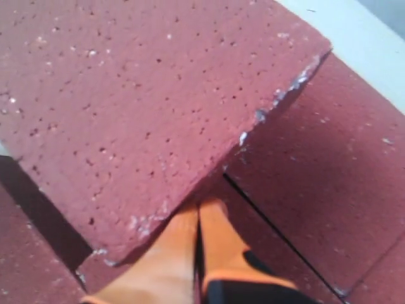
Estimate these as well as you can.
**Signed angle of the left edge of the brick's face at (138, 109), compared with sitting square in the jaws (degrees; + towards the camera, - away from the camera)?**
-3

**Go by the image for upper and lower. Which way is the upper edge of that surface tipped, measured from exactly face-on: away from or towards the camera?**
Away from the camera.

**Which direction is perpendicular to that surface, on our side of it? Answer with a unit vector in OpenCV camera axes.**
[-0.02, -0.17, -0.99]

